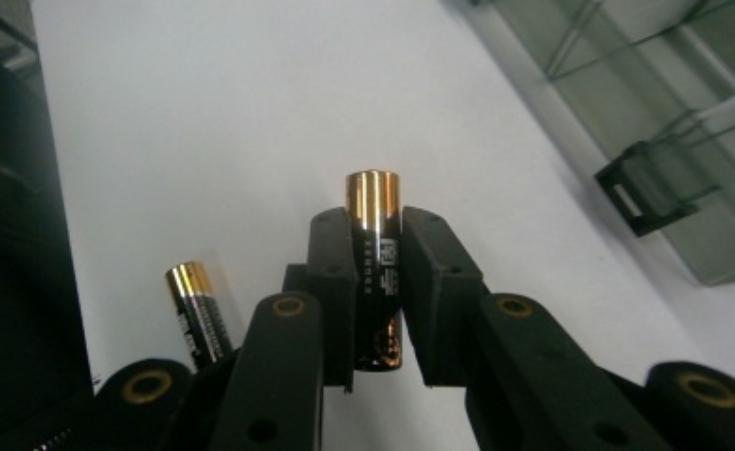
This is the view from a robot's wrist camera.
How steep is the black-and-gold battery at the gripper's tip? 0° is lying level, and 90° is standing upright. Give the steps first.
Ends: upper (371, 169); lower (381, 371)
Axis, lower to upper (right, down, forward): x=-0.05, y=-0.98, z=0.21
Up: x=-0.03, y=-0.29, z=-0.96
Result: 5°

